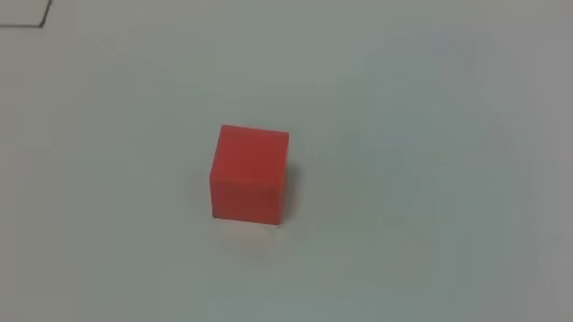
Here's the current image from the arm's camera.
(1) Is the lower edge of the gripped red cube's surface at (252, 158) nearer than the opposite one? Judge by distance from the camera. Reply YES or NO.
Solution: YES
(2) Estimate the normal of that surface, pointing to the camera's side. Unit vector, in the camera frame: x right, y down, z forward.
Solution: (0.02, -0.55, -0.83)
